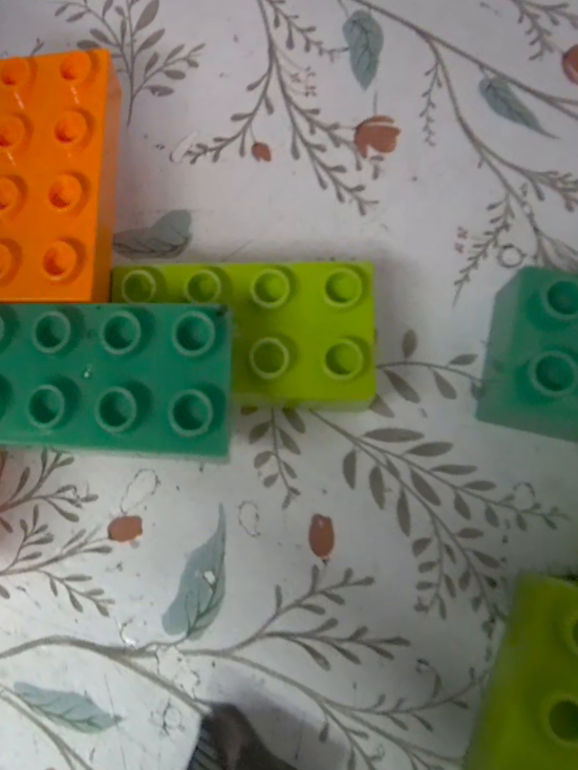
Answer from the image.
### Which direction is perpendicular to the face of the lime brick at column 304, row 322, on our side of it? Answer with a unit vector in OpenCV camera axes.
(0.08, -0.16, -0.98)

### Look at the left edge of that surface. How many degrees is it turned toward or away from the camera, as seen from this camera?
Toward by 6 deg.

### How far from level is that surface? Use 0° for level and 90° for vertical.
3 deg.

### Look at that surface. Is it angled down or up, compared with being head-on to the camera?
Up.

